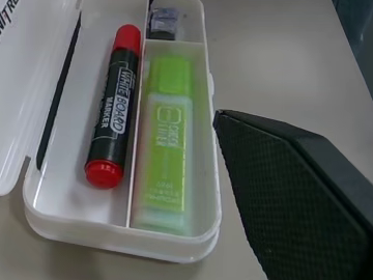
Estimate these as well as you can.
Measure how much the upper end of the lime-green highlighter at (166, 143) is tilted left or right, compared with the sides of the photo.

5 degrees right

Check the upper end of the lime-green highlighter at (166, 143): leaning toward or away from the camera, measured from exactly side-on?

away

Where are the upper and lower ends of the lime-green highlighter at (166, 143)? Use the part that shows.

(173, 56) and (159, 232)

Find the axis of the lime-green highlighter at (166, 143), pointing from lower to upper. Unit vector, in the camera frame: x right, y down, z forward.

[0.04, -0.79, 0.62]

